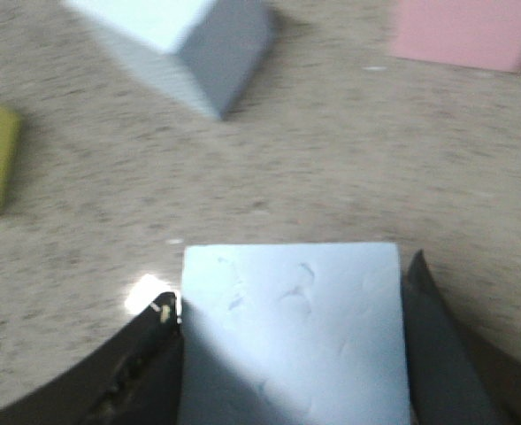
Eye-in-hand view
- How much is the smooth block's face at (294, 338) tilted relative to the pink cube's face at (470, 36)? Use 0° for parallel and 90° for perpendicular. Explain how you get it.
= Normal (right, down, forward): [-0.07, -0.33, -0.94]
Other normal: [-0.26, 0.94, -0.22]
Result: 85°
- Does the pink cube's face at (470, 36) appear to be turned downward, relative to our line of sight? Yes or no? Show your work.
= Normal (right, down, forward): [-0.26, 0.94, -0.22]
Result: Yes
